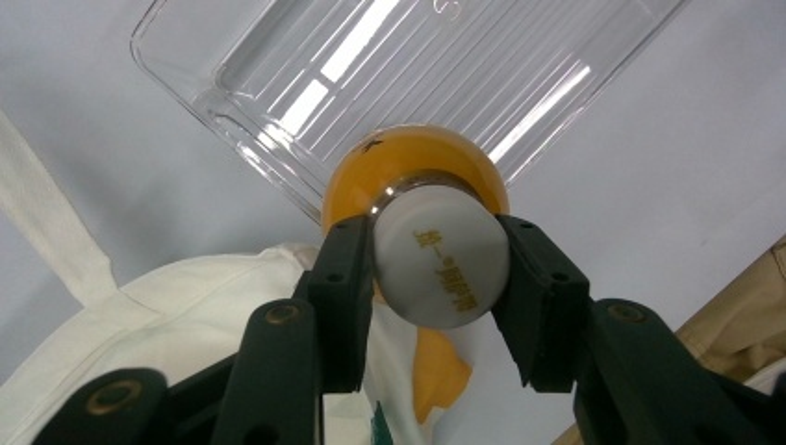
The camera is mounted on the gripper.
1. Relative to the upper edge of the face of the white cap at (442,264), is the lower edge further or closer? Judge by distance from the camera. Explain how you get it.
Normal (right, down, forward): x=0.01, y=0.14, z=-0.99
Result: further
